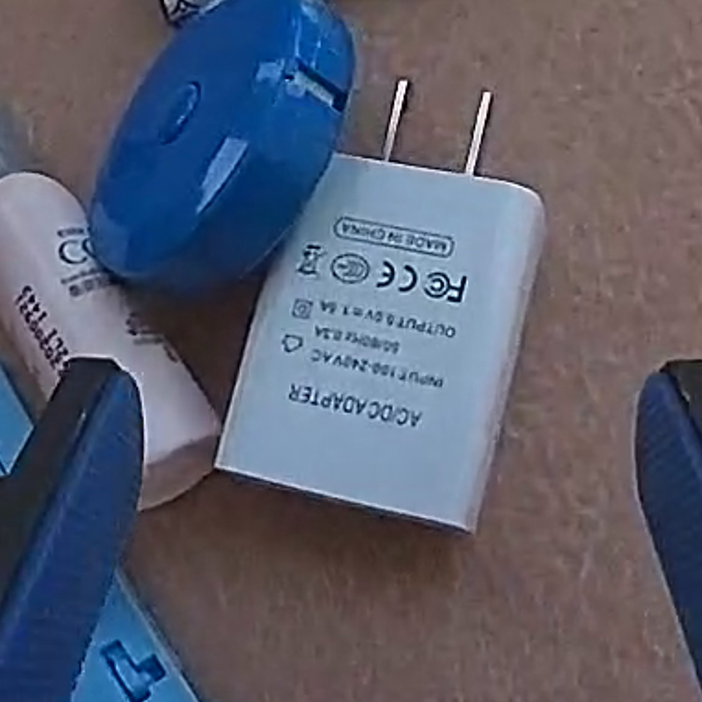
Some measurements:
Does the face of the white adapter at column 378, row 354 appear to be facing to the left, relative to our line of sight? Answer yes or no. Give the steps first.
Normal (right, down, forward): x=-0.20, y=-0.19, z=-0.96
Result: yes
